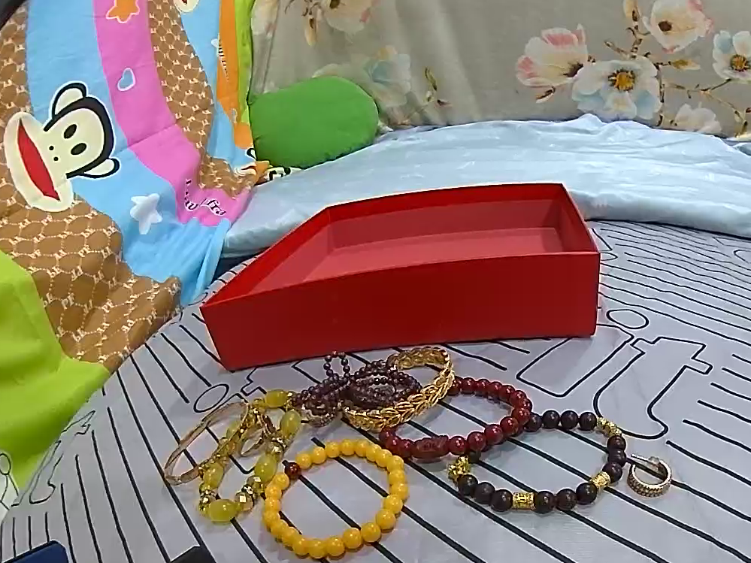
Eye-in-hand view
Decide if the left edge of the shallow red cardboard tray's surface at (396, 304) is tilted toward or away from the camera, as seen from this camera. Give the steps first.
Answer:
Normal (right, down, forward): [-0.23, 0.41, -0.88]
Result: Away from the camera.
